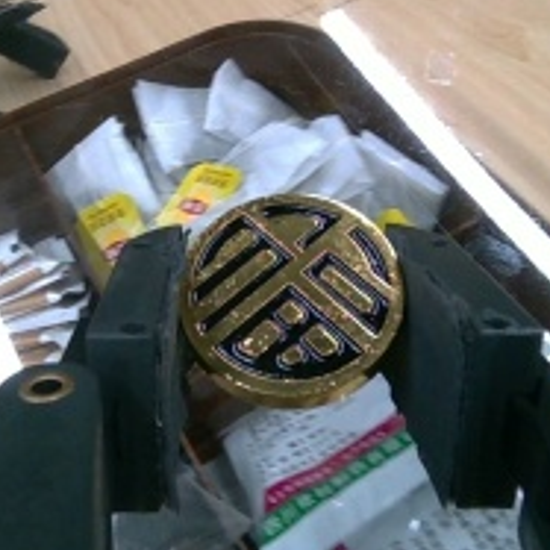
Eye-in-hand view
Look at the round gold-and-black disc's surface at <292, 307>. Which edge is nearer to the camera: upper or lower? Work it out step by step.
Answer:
Normal (right, down, forward): [-0.05, -0.42, -0.91]
Result: Lower
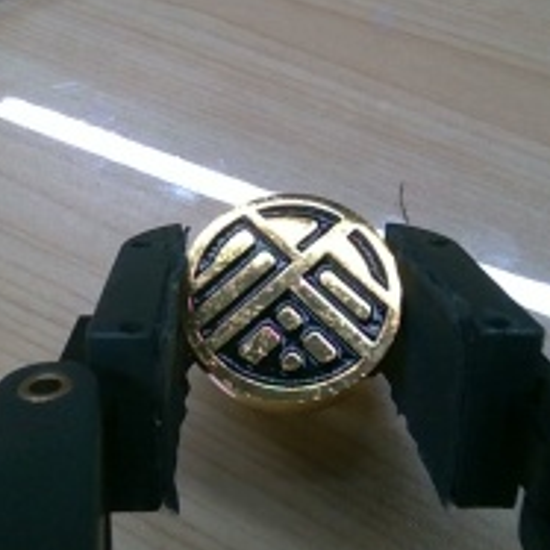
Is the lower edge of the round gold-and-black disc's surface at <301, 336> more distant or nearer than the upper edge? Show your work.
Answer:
Normal (right, down, forward): [-0.09, -0.26, -0.96]
Result: Nearer
